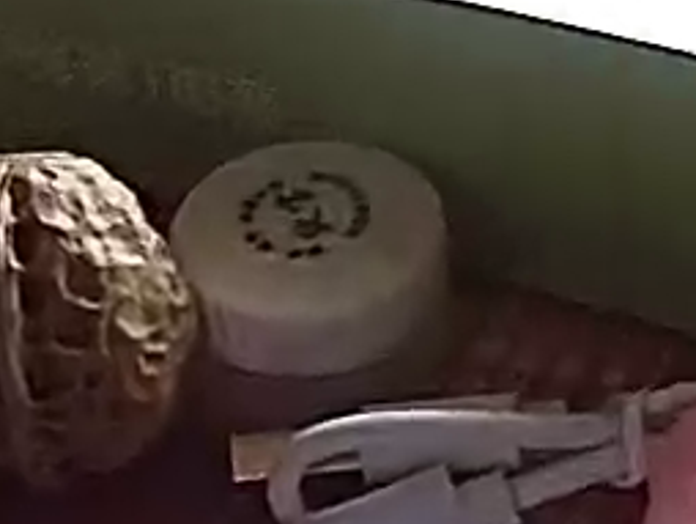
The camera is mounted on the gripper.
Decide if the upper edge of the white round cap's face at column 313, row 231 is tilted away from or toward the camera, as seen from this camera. away
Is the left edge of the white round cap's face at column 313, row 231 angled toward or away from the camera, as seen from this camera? away
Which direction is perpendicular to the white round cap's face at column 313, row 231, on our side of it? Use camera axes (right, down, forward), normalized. x=-0.10, y=-0.73, z=-0.68
